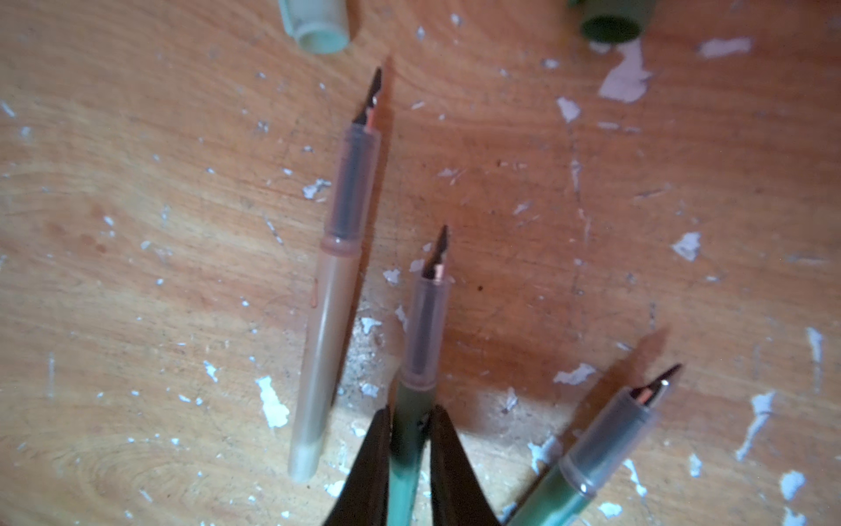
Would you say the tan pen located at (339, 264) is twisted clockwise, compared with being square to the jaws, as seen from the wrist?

yep

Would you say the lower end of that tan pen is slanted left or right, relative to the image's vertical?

left

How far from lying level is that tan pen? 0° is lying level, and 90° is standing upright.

1 degree

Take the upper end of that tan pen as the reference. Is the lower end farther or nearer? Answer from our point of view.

farther

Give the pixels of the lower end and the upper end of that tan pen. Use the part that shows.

(299, 482) and (374, 66)

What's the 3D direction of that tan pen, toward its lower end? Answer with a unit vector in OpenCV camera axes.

(-0.25, 0.92, 0.29)

